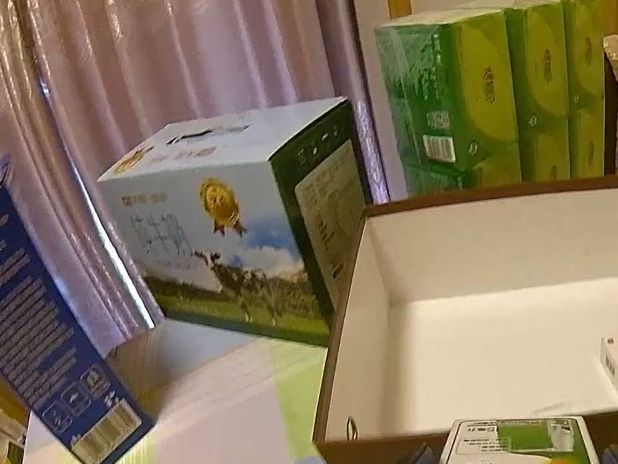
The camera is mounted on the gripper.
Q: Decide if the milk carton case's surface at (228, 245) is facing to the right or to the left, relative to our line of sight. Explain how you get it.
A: Normal (right, down, forward): [-0.51, 0.55, -0.66]
Result: To the left.
